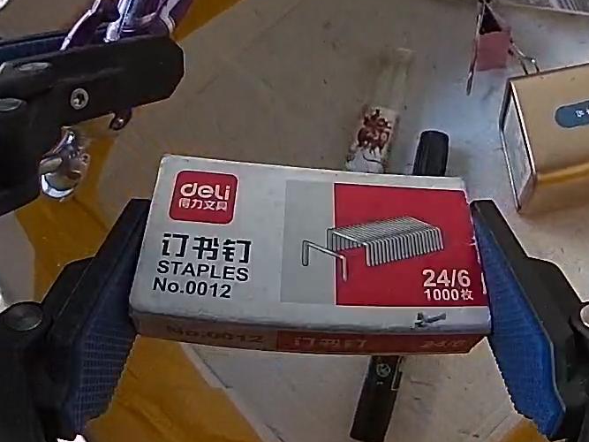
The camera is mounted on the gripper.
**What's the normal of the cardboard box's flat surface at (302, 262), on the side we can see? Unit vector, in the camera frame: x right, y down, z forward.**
(0.06, -0.51, -0.86)

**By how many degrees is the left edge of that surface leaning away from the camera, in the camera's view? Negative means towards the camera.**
-4

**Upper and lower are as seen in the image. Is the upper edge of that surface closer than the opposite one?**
No.

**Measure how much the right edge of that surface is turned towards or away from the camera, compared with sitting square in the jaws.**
4° away.

